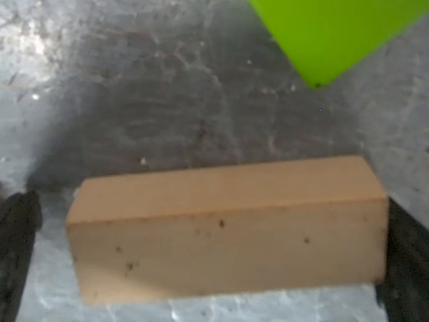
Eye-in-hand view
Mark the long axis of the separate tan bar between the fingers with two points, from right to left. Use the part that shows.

(393, 218) and (63, 247)

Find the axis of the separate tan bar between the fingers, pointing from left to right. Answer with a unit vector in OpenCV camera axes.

[1.00, -0.09, -0.03]

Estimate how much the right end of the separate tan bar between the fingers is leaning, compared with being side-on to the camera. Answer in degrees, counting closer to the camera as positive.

1

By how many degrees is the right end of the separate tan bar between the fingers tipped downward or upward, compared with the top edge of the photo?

Upward by 5 deg

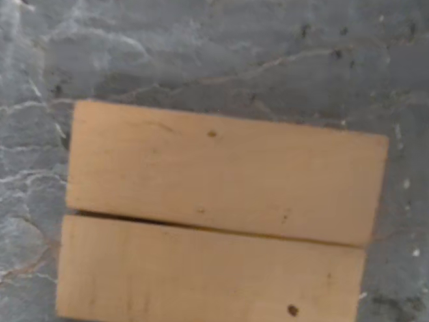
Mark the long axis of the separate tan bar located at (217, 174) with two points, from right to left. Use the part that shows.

(380, 195) and (69, 156)

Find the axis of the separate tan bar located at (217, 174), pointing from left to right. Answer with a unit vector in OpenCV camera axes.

[0.99, 0.13, 0.09]

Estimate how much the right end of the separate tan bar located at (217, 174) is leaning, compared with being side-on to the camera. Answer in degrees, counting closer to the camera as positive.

-6

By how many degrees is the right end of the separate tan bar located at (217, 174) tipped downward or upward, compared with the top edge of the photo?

Downward by 7 deg

